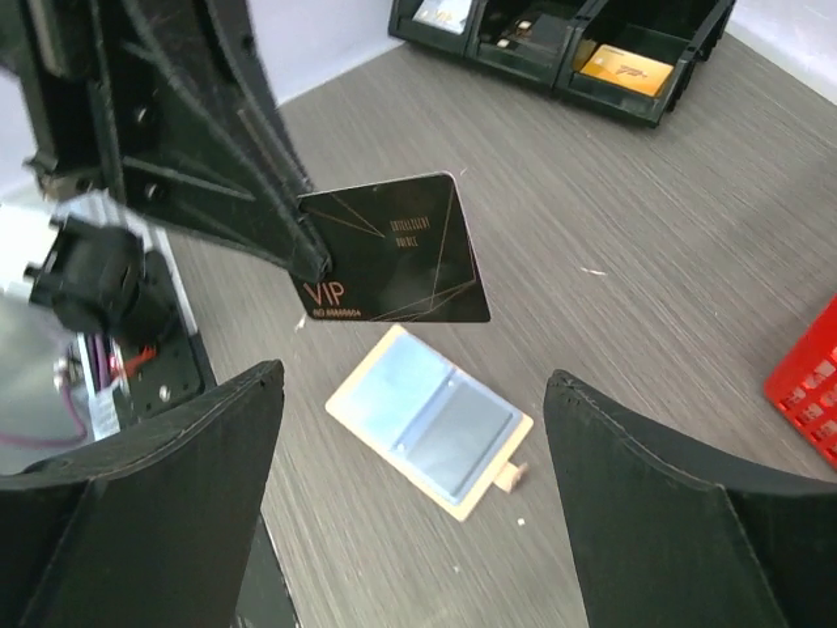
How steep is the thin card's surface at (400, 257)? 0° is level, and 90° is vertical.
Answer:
62 degrees.
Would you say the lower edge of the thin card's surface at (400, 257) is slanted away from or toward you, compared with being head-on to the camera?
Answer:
Away.
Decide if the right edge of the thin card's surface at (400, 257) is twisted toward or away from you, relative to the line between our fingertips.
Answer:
Toward.
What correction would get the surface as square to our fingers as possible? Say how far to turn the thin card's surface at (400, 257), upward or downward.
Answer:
Turn it down by 12 degrees.
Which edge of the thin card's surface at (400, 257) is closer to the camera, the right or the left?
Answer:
Right.
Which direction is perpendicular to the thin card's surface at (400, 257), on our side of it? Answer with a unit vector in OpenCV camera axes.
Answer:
x=-0.42, y=0.55, z=-0.72
